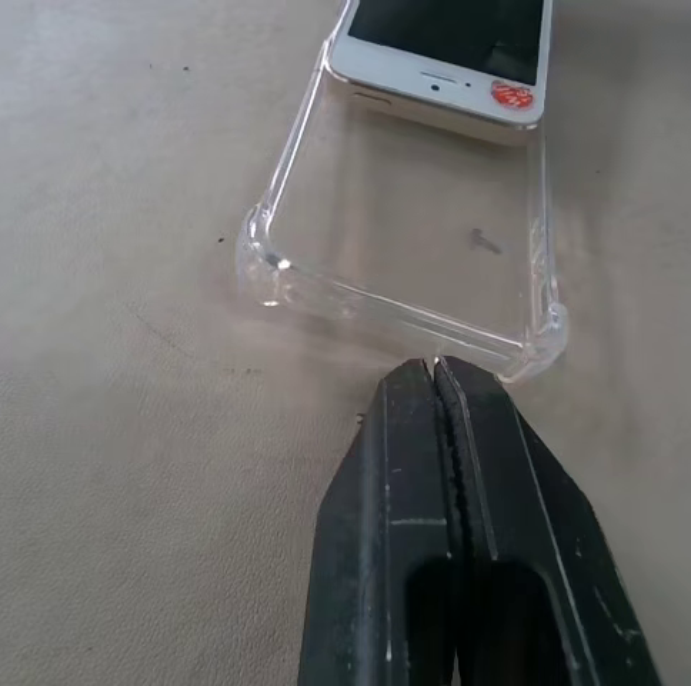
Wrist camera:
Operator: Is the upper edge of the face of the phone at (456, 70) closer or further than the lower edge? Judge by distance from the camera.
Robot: further
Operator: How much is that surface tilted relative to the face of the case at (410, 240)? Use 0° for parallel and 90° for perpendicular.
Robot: 8 deg
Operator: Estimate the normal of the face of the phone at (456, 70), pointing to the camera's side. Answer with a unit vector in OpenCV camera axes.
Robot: x=0.05, y=-0.41, z=-0.91
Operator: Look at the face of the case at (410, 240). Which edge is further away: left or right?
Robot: right
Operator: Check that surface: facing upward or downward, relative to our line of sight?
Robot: up
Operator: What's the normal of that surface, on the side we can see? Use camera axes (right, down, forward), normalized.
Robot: x=0.10, y=-0.53, z=-0.84
